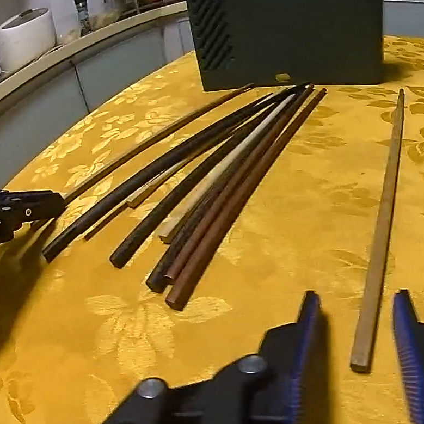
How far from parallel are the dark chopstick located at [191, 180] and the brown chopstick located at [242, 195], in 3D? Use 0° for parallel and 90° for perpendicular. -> 5 deg
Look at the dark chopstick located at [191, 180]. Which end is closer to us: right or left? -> the left end
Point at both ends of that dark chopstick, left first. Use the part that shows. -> [113, 264] and [278, 104]
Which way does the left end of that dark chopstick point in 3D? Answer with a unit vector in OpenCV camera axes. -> x=-0.56, y=0.62, z=-0.55
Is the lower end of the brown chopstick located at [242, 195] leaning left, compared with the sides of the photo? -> yes
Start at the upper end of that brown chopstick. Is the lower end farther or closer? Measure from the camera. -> closer
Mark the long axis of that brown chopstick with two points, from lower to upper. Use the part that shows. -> [170, 307] and [324, 89]
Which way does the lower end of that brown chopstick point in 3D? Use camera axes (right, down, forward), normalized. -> x=-0.48, y=0.64, z=-0.60
